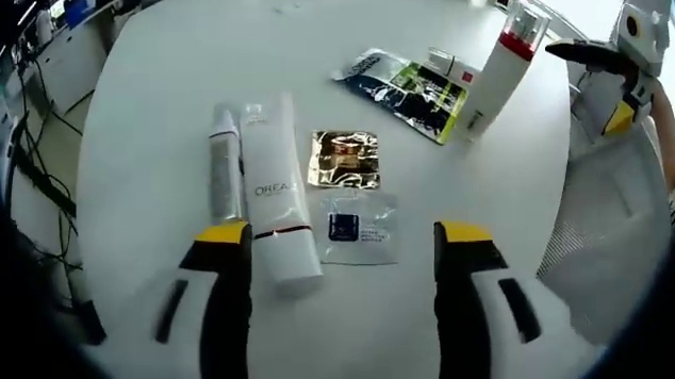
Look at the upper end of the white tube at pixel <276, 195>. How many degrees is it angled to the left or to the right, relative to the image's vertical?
9° to the left

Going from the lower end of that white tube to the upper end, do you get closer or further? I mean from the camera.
further

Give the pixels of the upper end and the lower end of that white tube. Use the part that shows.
<265, 95> and <298, 293>

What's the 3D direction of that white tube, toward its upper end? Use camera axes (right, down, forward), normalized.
x=-0.29, y=-0.84, z=0.46

